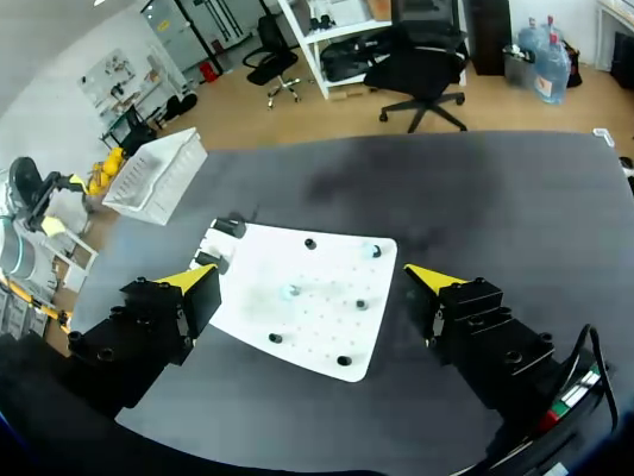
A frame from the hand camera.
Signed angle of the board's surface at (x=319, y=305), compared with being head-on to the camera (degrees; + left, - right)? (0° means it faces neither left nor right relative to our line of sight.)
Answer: 22
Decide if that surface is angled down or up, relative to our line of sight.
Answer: Up.
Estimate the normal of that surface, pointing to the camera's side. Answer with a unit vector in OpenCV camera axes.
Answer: x=-0.37, y=-0.47, z=-0.80
